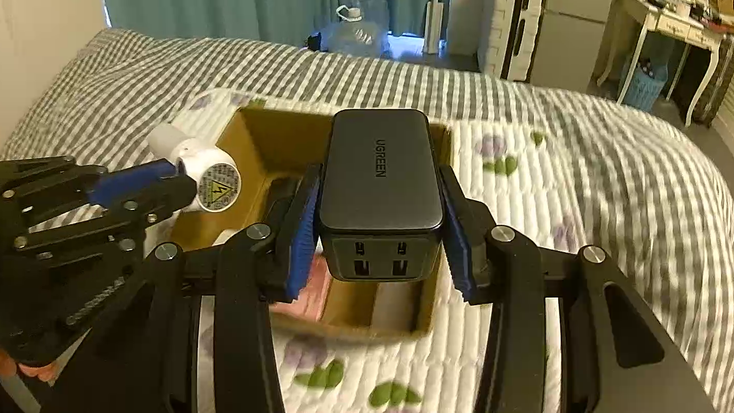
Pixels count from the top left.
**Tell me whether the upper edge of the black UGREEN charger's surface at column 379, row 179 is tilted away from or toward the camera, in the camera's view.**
away

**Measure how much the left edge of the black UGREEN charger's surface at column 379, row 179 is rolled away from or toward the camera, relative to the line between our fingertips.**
0°

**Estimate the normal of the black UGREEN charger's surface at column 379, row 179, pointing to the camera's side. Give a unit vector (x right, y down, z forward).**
x=-0.02, y=-0.60, z=-0.80

